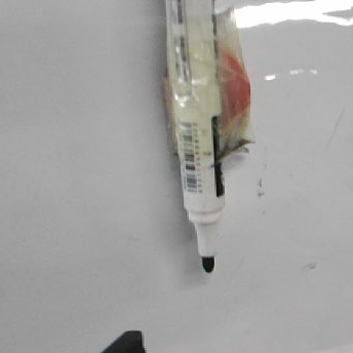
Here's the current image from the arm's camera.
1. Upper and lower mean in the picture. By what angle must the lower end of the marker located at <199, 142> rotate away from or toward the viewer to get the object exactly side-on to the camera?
turn it toward the viewer by 14 degrees
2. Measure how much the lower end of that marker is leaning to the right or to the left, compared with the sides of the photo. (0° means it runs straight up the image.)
right by 4 degrees
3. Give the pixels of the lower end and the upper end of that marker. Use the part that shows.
<208, 271> and <188, 0>
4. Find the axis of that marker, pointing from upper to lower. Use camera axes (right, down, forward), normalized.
x=0.08, y=0.96, z=0.29
